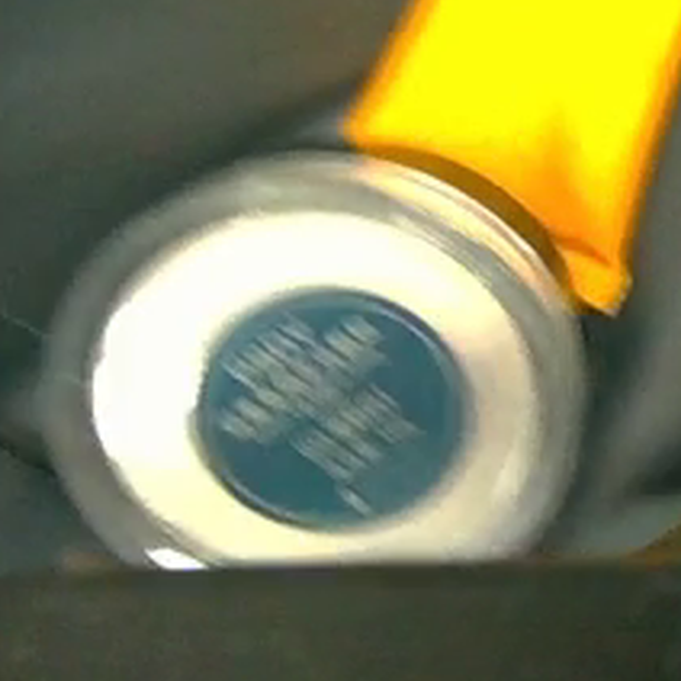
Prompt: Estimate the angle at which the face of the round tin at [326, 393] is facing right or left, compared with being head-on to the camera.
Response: 14° left

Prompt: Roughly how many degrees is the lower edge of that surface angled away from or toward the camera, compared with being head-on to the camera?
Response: 25° away

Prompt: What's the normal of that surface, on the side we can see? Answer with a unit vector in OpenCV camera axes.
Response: (-0.21, 0.37, -0.90)

